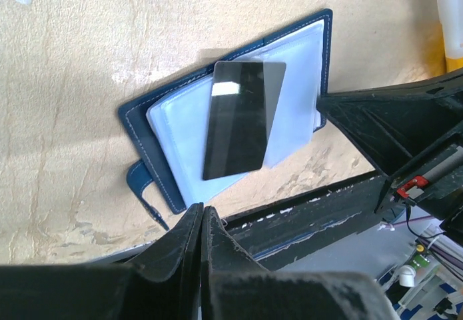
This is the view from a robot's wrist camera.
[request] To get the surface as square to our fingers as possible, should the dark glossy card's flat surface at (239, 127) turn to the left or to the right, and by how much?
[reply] Turn it 27° to the left.
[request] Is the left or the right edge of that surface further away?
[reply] The right edge.
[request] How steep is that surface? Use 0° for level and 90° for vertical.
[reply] 3°.
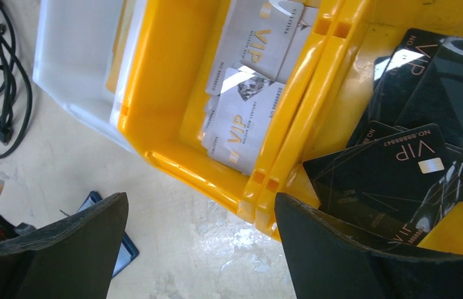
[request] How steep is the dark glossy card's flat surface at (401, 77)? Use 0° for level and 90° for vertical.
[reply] 8°.
